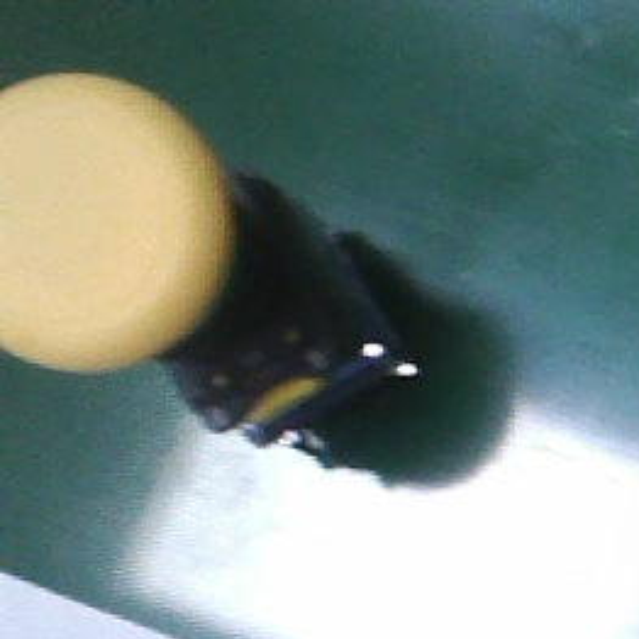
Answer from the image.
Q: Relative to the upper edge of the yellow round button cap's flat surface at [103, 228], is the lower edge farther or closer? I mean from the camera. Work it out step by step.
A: Normal (right, down, forward): [-0.28, -0.15, -0.95]
Result: closer
